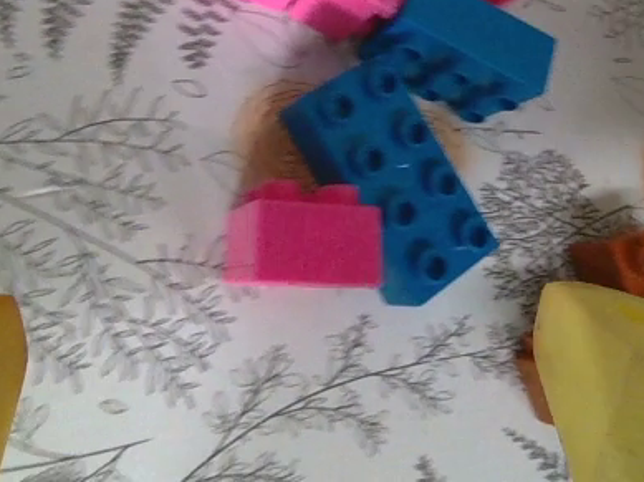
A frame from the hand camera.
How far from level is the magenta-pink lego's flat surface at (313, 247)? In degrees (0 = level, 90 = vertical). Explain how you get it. Normal (right, down, forward): (0.36, -0.08, -0.93)
Up: (0.36, -0.06, -0.93)
Result: 1°
